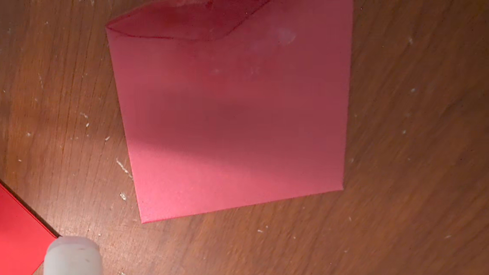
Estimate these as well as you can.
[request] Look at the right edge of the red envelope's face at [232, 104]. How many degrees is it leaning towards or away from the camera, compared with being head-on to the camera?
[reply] away from the camera by 10 deg
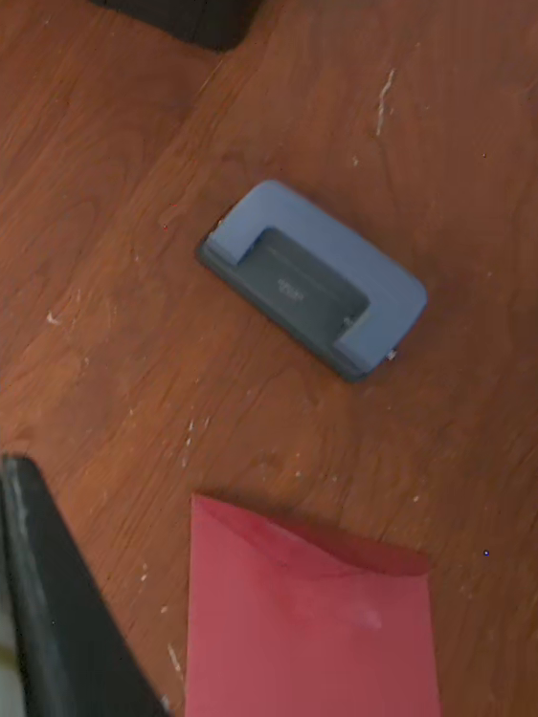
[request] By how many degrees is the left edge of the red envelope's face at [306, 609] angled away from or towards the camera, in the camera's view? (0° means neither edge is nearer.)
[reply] towards the camera by 20 deg
